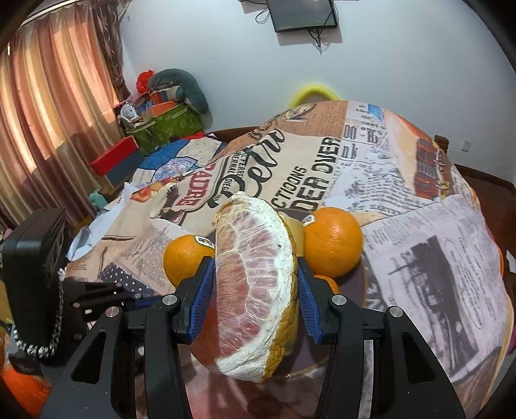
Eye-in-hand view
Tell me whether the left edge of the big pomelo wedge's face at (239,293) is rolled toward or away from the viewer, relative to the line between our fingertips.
Away
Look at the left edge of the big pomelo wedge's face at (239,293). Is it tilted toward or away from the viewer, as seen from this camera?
Away
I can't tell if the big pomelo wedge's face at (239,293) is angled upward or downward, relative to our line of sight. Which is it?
Up
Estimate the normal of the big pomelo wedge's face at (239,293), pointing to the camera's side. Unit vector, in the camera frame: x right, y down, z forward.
x=-0.36, y=-0.52, z=-0.77
